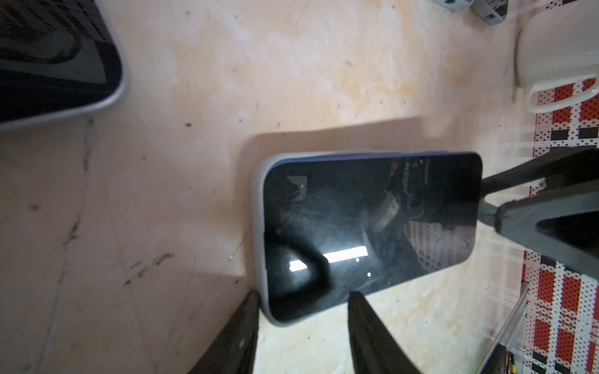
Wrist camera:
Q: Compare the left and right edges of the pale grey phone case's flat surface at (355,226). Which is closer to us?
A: Left.
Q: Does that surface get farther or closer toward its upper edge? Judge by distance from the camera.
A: Closer.
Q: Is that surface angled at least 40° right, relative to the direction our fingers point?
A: No.
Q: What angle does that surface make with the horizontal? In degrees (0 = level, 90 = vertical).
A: 10°.
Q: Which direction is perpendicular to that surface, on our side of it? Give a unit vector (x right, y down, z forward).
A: x=0.39, y=0.14, z=-0.91
